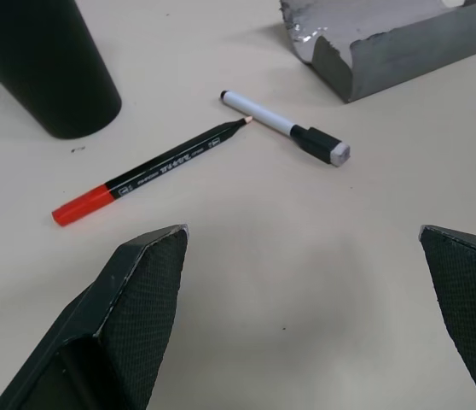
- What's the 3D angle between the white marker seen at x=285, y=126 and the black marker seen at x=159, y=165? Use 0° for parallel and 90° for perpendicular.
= 82 deg
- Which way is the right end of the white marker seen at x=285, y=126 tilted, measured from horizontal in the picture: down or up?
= Down
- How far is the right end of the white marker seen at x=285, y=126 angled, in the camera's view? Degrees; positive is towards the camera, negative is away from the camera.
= 40
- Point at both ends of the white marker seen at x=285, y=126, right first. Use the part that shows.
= x=348, y=159 and x=221, y=93
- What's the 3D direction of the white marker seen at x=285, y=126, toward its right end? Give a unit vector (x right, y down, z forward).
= [0.62, 0.49, -0.61]
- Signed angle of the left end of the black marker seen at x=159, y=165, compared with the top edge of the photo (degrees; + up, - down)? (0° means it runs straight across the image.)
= -28
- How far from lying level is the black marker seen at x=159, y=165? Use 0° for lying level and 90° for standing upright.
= 0 deg
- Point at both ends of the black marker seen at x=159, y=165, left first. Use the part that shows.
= x=55, y=221 and x=251, y=117
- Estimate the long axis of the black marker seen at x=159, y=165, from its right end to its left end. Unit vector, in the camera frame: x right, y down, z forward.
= [-0.84, 0.51, -0.20]
